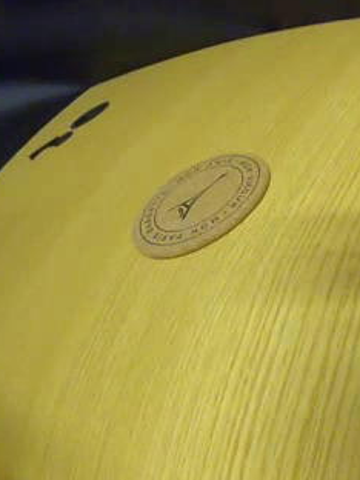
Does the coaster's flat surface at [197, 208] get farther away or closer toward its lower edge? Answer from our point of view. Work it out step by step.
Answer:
Normal (right, down, forward): [-0.50, -0.67, -0.55]
Result: Closer.
